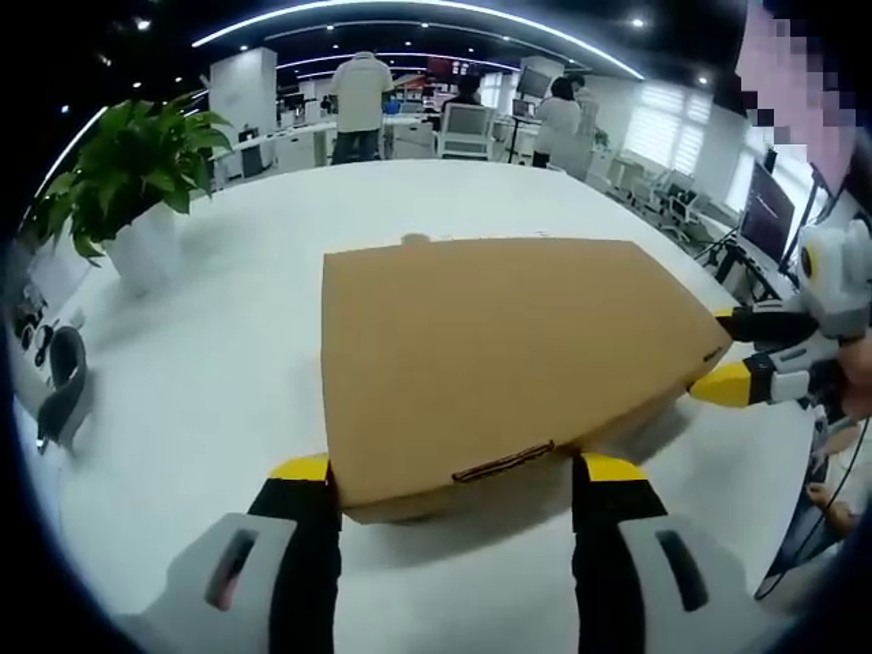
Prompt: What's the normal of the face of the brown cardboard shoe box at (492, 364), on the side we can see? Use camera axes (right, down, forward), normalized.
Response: x=0.05, y=-0.69, z=-0.73

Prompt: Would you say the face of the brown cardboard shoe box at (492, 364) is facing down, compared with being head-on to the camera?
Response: nope

